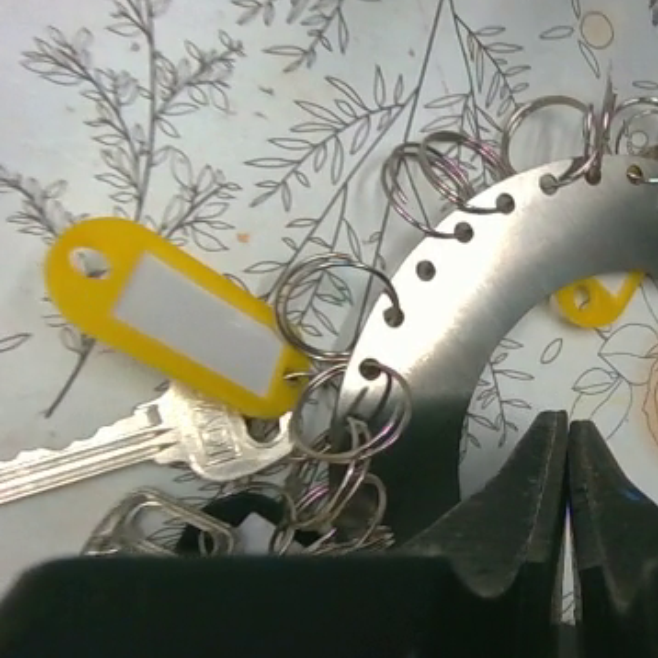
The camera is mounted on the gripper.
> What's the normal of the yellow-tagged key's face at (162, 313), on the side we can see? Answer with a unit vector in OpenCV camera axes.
(0.61, -0.23, -0.76)
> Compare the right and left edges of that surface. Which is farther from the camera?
right
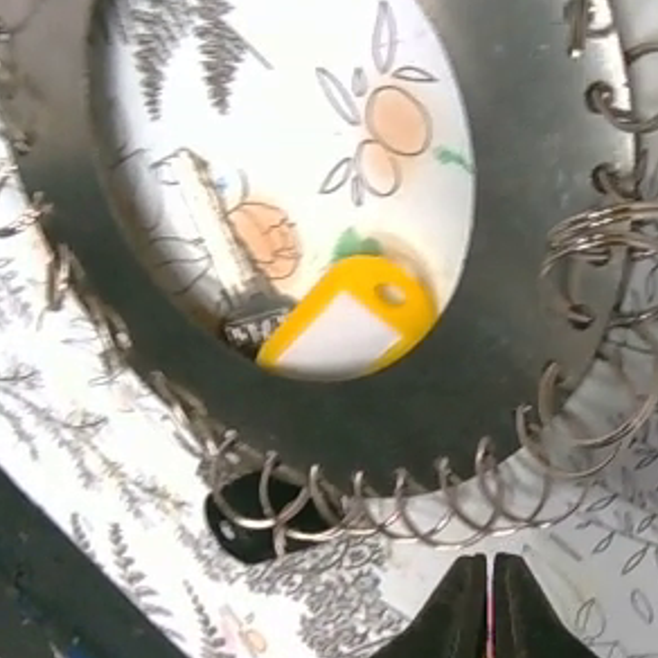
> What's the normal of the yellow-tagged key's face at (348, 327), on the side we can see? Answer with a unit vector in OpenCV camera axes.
(-0.50, 0.45, -0.74)
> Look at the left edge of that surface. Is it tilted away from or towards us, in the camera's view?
away
